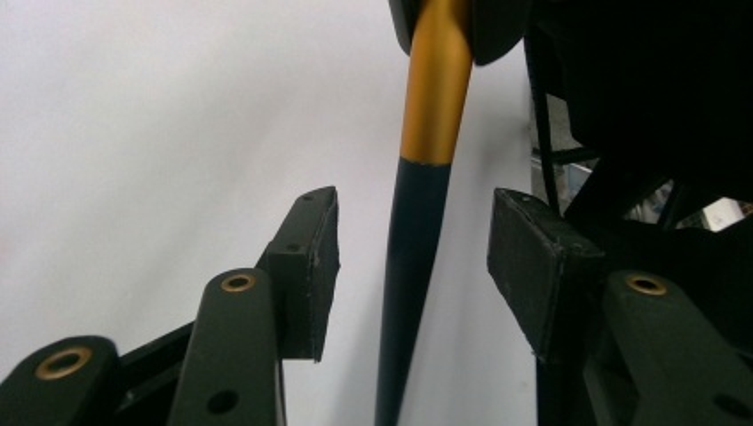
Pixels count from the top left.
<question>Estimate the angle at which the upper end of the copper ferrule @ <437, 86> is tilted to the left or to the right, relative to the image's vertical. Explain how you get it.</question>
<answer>Ends: upper <446, 0>; lower <430, 163>
Result: to the right by 6 degrees</answer>
